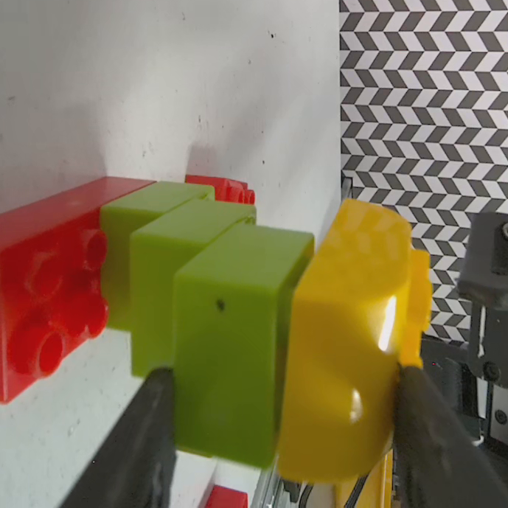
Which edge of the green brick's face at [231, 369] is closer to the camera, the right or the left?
Right
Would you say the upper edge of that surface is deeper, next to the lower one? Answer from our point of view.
Nope
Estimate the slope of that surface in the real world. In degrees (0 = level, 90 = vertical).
87 degrees
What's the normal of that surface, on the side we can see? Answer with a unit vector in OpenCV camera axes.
x=-0.27, y=0.27, z=-0.92
